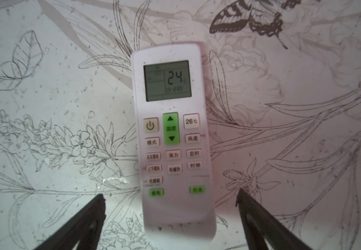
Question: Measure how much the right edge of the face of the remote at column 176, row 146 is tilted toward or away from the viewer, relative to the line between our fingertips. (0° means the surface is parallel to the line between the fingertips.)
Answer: 4 degrees toward the viewer

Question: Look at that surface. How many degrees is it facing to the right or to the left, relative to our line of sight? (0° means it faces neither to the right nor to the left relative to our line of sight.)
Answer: 1 degree to the left

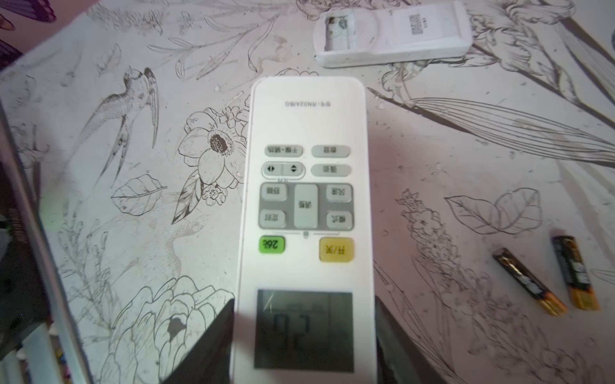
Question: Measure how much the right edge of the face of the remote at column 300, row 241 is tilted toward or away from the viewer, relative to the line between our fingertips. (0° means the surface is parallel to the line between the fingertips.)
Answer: 3 degrees toward the viewer

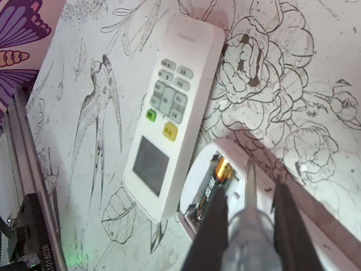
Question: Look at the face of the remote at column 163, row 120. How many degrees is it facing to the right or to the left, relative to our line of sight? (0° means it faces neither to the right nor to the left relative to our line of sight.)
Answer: 53 degrees to the left

